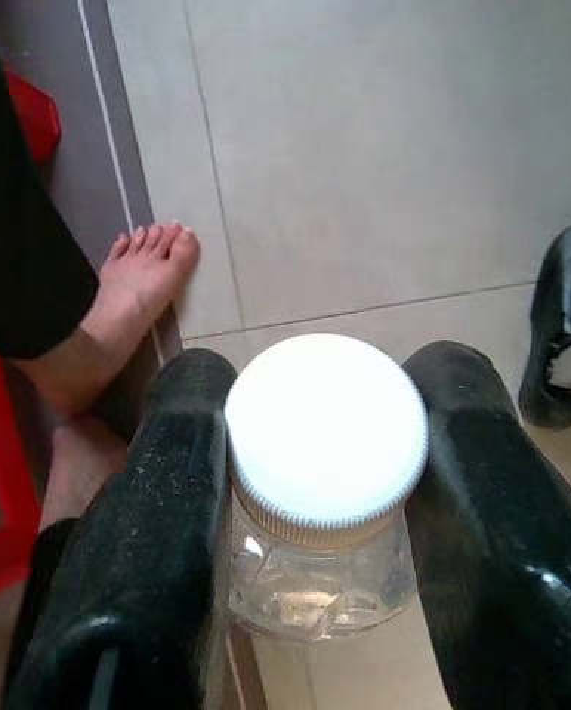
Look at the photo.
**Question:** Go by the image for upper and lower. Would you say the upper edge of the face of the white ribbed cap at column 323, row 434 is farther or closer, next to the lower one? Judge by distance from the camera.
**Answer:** Farther.

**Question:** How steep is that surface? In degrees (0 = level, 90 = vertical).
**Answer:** 40°.

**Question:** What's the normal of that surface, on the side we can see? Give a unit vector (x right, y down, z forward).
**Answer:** (-0.02, -0.50, -0.87)

